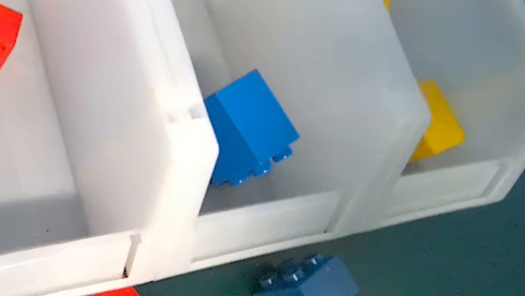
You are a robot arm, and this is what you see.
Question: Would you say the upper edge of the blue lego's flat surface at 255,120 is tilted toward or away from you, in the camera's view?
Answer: away from me

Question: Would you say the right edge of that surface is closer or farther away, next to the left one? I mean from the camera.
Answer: farther away

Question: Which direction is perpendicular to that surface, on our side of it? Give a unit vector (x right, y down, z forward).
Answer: (0.62, -0.32, -0.71)

